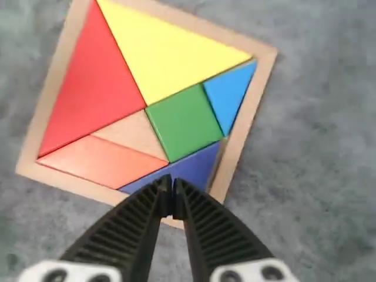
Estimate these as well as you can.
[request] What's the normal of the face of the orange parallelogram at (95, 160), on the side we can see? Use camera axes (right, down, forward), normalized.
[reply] x=0.02, y=-0.01, z=-1.00
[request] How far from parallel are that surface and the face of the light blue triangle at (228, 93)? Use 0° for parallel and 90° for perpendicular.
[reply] 2 degrees
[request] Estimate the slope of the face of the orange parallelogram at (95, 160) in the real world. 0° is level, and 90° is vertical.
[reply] 3 degrees
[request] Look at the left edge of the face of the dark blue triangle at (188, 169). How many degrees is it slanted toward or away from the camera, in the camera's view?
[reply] toward by 2 degrees
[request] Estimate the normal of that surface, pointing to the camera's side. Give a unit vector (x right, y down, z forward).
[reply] x=0.03, y=0.04, z=-1.00
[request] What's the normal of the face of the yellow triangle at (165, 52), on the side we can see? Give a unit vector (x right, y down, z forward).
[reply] x=0.02, y=0.01, z=-1.00
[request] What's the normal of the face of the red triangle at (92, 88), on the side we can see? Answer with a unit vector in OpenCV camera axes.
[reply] x=-0.02, y=0.01, z=-1.00
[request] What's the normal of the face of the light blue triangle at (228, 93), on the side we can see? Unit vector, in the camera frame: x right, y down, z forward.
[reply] x=0.05, y=0.02, z=-1.00
